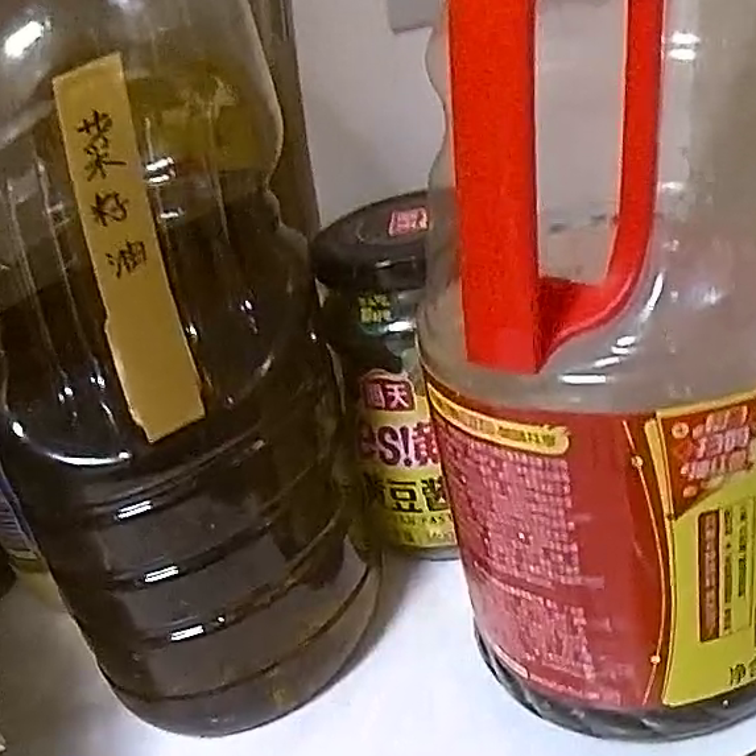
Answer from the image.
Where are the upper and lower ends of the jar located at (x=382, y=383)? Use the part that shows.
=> (x=360, y=202) and (x=415, y=565)
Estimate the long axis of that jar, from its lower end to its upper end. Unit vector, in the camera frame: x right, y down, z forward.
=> (-0.18, -0.90, -0.39)
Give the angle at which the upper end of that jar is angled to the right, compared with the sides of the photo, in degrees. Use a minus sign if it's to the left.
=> -9
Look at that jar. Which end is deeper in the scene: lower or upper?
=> Lower
